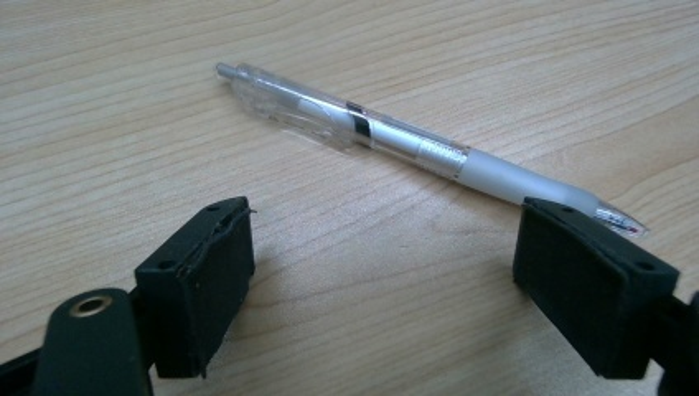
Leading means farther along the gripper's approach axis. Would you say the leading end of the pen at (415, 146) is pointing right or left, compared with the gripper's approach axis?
Left

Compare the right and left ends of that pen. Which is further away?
The left end

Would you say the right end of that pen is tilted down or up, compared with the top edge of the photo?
Down

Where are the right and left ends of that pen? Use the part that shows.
(649, 225) and (213, 78)

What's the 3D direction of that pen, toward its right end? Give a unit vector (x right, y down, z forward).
x=0.91, y=0.35, z=-0.22

